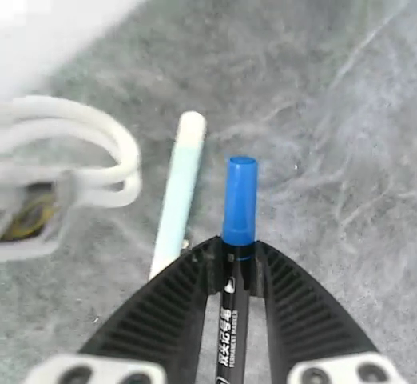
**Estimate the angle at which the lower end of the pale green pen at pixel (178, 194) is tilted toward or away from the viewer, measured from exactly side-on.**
away from the viewer by 19°

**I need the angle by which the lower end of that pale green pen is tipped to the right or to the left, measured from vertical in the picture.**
to the left by 11°

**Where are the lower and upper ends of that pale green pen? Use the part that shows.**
(162, 280) and (194, 111)

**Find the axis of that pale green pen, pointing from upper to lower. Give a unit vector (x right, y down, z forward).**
x=-0.20, y=0.94, z=0.28

